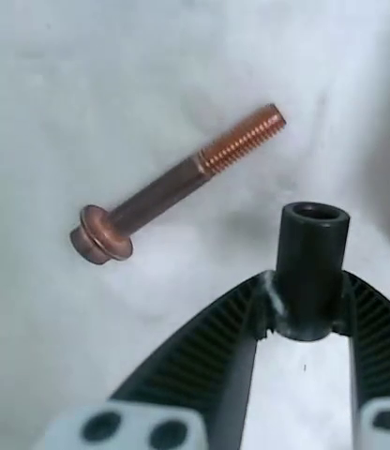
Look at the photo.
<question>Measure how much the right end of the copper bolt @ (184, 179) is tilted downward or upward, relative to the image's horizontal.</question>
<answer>35° up</answer>
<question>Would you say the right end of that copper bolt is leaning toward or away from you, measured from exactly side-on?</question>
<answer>toward</answer>
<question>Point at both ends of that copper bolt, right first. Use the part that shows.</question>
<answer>(279, 111) and (80, 253)</answer>
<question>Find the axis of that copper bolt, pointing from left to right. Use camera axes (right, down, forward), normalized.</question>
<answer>x=0.78, y=-0.57, z=-0.27</answer>
